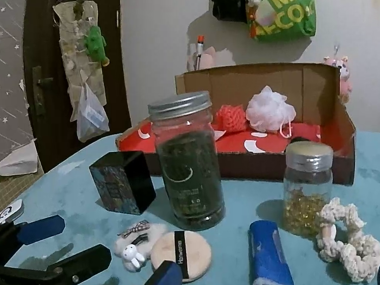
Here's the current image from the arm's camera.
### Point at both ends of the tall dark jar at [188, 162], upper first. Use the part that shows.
[177, 95] and [204, 229]

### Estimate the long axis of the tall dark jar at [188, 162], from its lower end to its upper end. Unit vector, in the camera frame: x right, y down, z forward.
(-0.18, -0.94, -0.27)

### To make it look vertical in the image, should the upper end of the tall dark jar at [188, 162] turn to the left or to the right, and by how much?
Turn it to the right by 11 degrees

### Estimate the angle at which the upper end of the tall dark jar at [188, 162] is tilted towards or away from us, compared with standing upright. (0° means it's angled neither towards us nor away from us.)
Away from us by 1 degree

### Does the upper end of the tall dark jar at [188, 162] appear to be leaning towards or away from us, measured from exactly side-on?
Towards us

